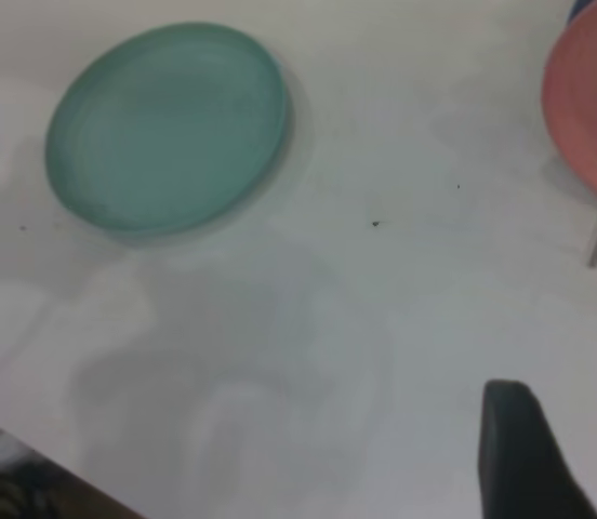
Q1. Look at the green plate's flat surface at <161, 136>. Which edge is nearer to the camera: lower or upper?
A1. The lower edge

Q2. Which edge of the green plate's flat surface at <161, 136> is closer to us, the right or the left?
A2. The right edge

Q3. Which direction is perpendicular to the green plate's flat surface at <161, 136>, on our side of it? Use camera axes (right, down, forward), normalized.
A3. [-0.24, -0.42, -0.87]

